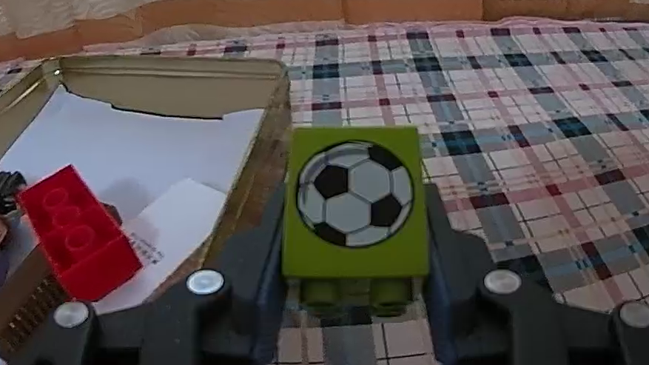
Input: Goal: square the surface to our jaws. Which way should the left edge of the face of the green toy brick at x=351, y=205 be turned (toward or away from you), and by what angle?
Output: 0 deg.
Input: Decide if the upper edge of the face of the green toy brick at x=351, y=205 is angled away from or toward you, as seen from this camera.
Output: Away.
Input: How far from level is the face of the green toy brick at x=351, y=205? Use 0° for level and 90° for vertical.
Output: 23 deg.
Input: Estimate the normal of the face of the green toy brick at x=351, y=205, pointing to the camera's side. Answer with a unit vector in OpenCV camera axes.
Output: [-0.05, -0.43, -0.90]
